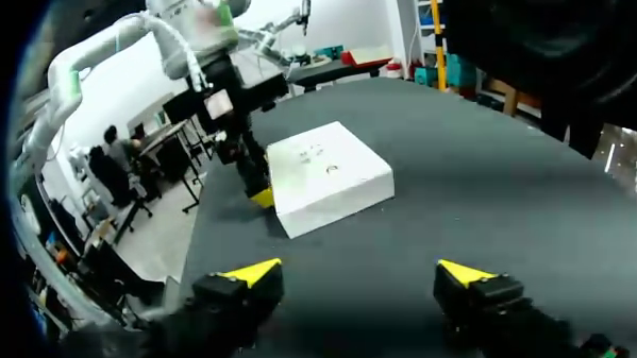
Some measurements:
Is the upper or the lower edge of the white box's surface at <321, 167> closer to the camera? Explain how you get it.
Normal (right, down, forward): x=-0.27, y=-0.78, z=-0.57
Result: The lower edge

